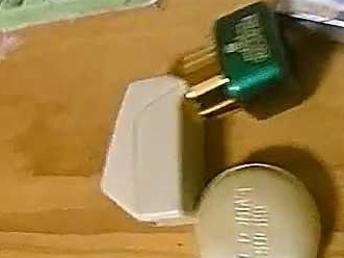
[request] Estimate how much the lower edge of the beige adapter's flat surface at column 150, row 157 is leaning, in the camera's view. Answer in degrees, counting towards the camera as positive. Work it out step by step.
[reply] Normal (right, down, forward): x=-0.57, y=-0.21, z=-0.80
Result: 12
